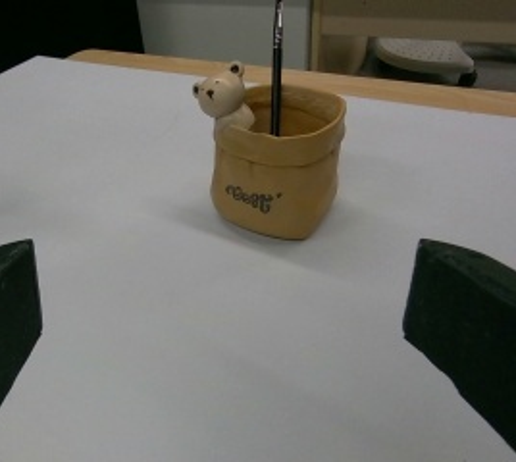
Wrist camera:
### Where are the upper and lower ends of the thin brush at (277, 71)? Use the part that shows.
(279, 0) and (275, 135)

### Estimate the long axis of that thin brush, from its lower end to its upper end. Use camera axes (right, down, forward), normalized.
x=0.03, y=-1.00, z=0.02

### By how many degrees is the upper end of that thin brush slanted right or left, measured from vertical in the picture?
Right by 2 degrees

